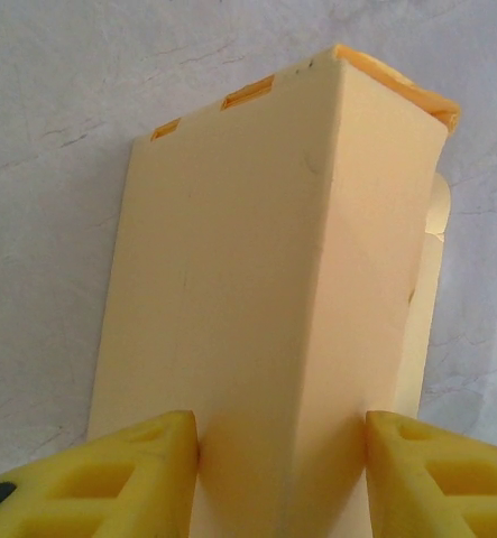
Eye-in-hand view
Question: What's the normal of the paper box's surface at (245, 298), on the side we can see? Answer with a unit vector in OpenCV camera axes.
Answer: x=-0.80, y=-0.11, z=-0.59

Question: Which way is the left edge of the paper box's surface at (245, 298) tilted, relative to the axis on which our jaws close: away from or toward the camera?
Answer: Away from the camera.

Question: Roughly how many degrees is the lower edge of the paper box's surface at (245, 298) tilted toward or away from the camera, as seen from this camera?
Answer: 7° toward the camera.

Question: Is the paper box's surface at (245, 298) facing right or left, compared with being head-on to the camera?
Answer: Left.

